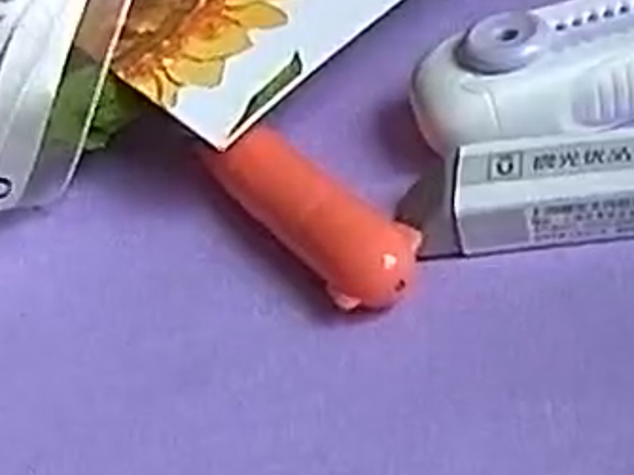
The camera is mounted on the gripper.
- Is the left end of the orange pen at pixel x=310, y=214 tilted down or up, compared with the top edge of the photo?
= Up.
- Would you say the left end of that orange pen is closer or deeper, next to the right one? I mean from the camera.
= Deeper.
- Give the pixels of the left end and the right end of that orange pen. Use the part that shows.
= x=216, y=135 and x=406, y=293
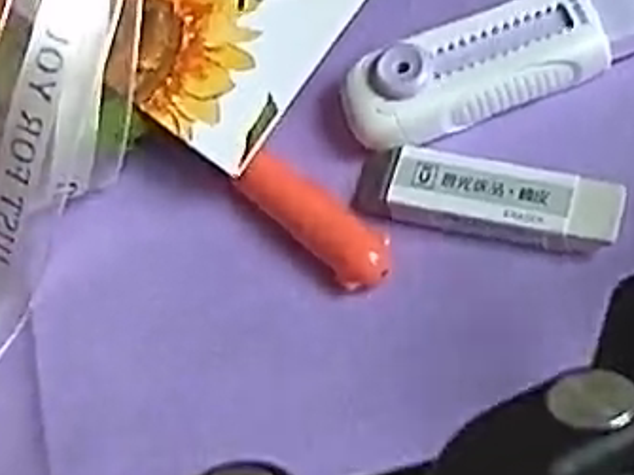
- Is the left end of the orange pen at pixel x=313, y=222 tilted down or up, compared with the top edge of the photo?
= Up.
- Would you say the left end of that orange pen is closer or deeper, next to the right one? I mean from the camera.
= Deeper.
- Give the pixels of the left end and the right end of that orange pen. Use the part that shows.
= x=243, y=163 and x=385, y=279
